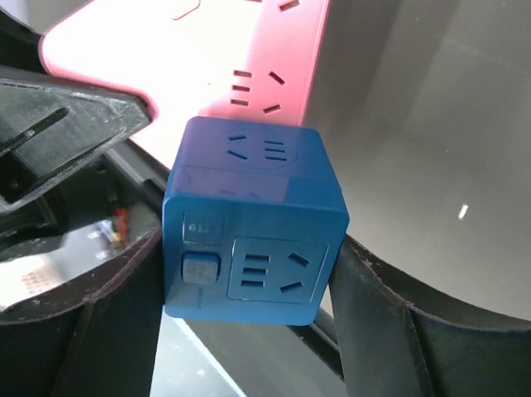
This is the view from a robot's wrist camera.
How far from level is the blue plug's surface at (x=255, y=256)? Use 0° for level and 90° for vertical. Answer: 44°
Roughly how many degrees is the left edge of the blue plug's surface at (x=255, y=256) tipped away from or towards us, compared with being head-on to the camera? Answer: towards by 2°
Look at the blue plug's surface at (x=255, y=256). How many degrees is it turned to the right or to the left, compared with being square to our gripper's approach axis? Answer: right by 2°
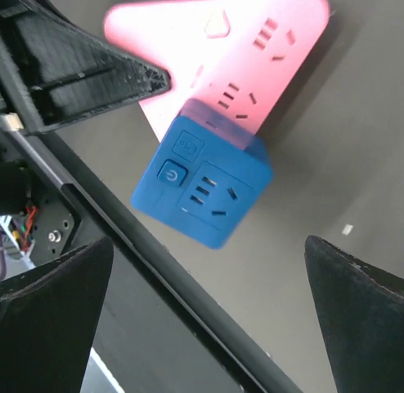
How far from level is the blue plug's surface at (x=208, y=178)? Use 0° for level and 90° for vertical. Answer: 30°
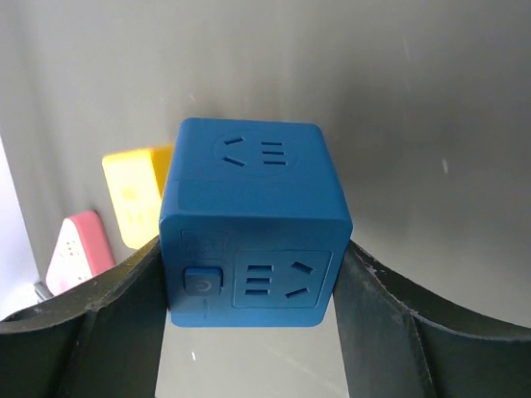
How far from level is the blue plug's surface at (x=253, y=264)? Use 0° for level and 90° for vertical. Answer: 49°
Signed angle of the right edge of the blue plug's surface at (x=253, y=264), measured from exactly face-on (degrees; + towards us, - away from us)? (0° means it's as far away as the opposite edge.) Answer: -3
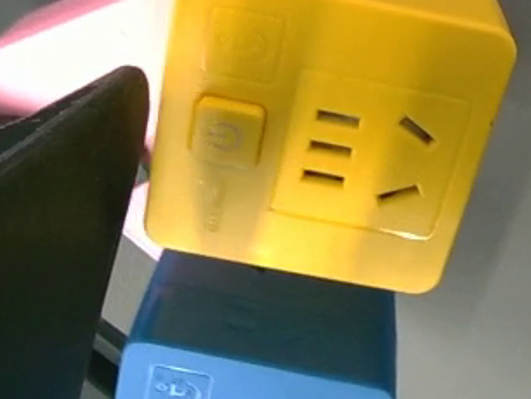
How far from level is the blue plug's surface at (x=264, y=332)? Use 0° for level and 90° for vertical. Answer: 83°
